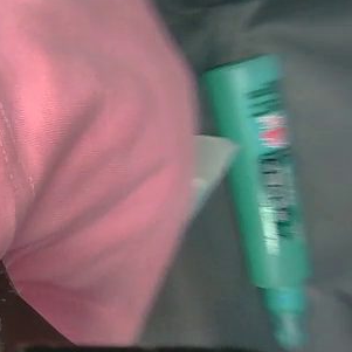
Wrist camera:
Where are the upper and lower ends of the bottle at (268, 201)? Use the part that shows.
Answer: (242, 60) and (294, 349)
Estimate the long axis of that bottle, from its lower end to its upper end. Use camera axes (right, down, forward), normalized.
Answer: x=-0.21, y=-0.94, z=-0.26
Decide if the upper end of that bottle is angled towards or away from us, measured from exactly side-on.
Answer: towards
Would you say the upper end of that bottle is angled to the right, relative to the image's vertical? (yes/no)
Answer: no
